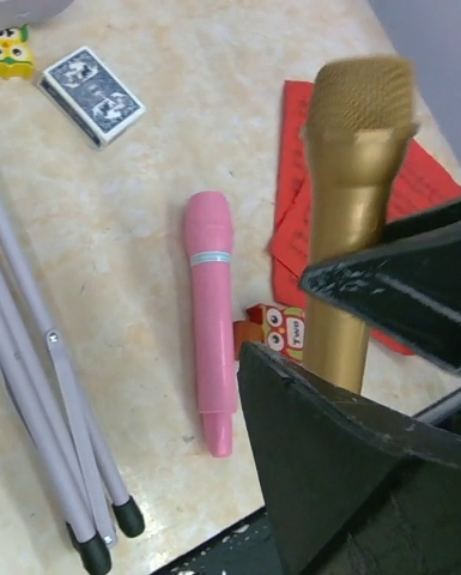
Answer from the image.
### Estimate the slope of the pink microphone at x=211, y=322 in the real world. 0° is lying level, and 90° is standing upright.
4 deg

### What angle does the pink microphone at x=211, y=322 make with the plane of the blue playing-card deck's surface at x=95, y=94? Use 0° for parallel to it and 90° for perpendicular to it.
3 deg

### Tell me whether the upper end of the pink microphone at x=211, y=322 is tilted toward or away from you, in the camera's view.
away

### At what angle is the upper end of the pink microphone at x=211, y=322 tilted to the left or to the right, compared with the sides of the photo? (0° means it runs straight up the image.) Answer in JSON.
{"direction": "left", "degrees": 3}

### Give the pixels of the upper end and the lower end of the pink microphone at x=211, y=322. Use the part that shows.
x=204, y=191 and x=218, y=457

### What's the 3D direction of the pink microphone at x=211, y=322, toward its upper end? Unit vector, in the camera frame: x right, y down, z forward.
x=-0.06, y=-0.97, z=0.23

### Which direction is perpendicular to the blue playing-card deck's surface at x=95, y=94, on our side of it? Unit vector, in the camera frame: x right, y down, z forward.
x=0.55, y=-0.28, z=-0.78

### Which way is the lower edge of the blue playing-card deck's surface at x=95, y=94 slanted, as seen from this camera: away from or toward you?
toward

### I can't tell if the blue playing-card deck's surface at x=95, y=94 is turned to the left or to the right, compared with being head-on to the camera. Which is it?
right

